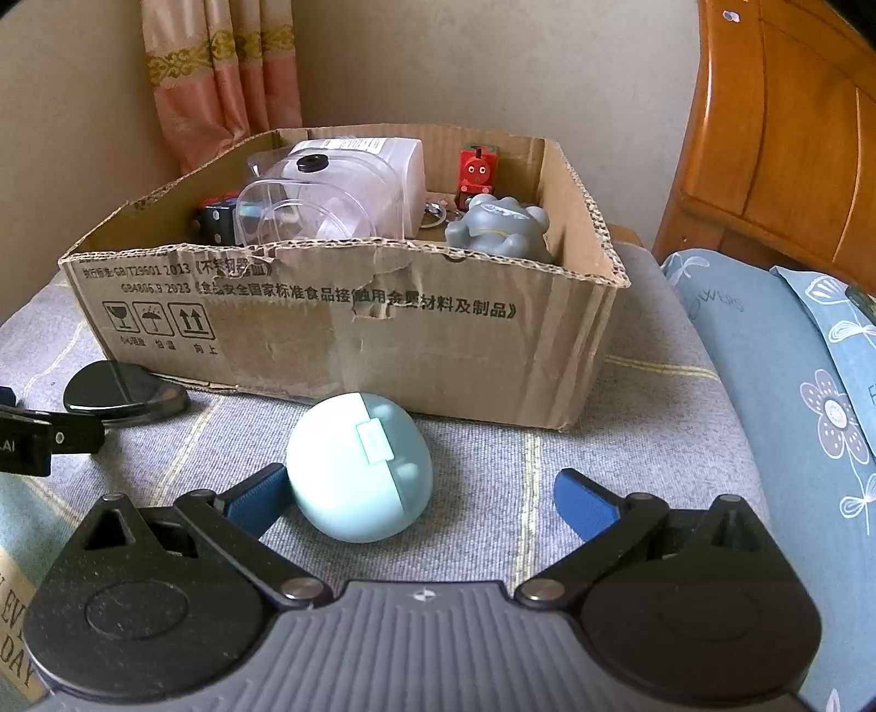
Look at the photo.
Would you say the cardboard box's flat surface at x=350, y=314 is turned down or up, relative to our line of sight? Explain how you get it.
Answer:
Normal (right, down, forward): x=-0.12, y=0.66, z=-0.74
Result: down
